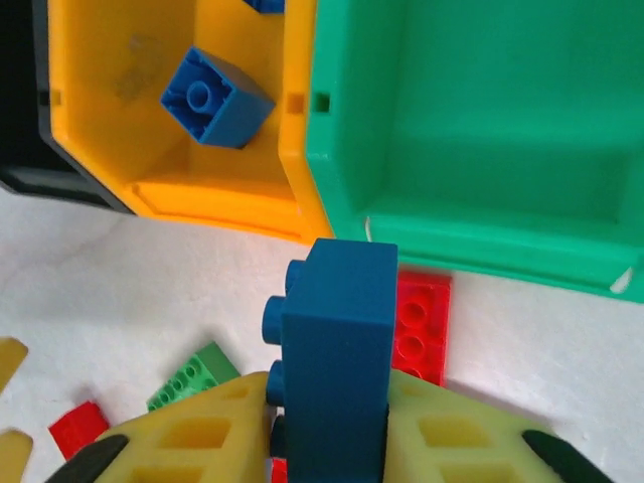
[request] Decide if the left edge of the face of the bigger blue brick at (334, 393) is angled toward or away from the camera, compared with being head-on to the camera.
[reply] Away from the camera.
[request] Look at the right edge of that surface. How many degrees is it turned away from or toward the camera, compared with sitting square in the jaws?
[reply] 8 deg toward the camera.
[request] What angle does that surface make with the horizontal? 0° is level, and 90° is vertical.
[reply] 20 deg.
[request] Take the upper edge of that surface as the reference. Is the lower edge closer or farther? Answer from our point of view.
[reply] Farther.
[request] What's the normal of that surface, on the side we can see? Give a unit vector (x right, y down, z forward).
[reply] [-0.14, 0.41, -0.90]
